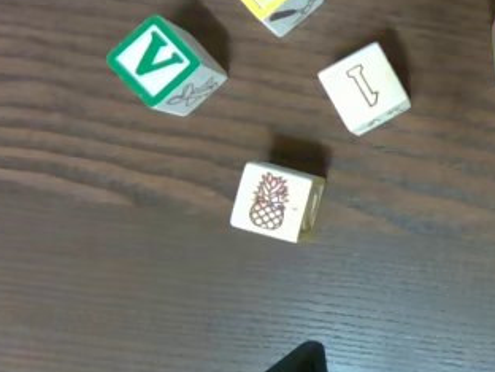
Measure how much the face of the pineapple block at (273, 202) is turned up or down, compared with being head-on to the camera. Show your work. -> Normal (right, down, forward): x=-0.33, y=0.02, z=-0.94
Result: Down by 3 degrees
